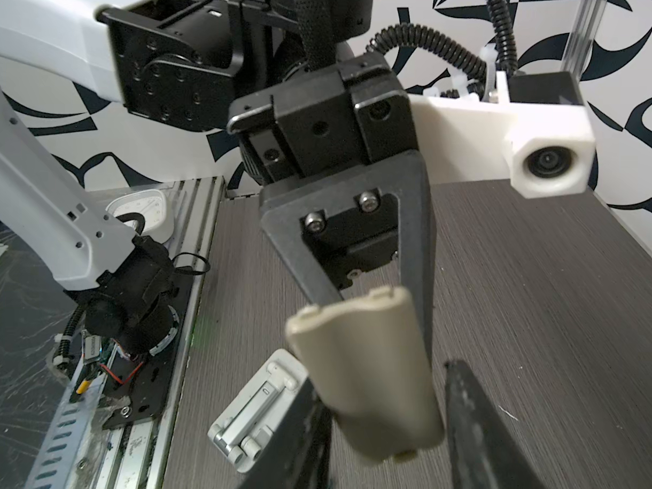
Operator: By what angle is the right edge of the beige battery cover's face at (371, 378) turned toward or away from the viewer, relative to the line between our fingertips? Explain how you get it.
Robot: Normal (right, down, forward): (-0.02, 0.59, -0.81)
Line between the fingertips: (0.99, 0.01, -0.17)
Result: away from the viewer by 7 deg
